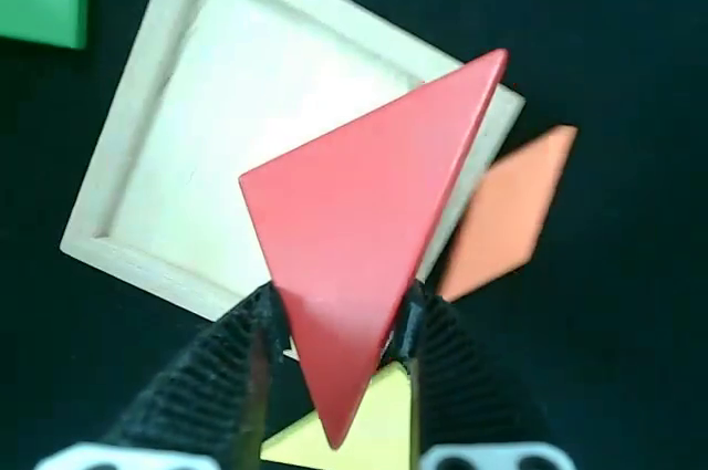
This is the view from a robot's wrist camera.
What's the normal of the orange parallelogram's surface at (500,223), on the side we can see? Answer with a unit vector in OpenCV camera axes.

x=0.02, y=0.26, z=-0.97

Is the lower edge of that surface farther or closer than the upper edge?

farther

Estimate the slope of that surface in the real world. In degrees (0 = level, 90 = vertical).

2 deg

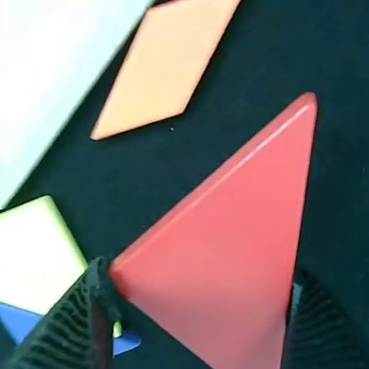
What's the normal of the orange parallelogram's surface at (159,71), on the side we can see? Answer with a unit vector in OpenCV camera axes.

x=0.12, y=0.32, z=-0.94

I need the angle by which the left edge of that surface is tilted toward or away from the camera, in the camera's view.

toward by 4 deg

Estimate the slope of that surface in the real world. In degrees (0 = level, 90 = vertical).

4 deg

